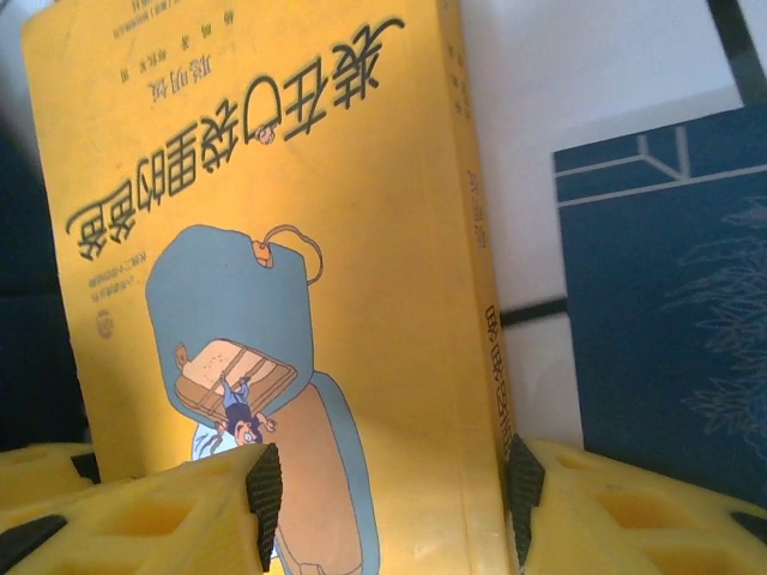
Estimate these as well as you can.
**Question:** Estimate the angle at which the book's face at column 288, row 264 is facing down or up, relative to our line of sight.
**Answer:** Down by 1°.

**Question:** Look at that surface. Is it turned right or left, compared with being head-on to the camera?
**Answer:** Left.

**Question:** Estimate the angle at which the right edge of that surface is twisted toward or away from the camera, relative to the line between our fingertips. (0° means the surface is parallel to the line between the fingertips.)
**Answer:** Toward the camera by 27°.

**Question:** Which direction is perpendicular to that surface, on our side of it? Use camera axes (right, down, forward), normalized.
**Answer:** (-0.47, 0.05, -0.88)

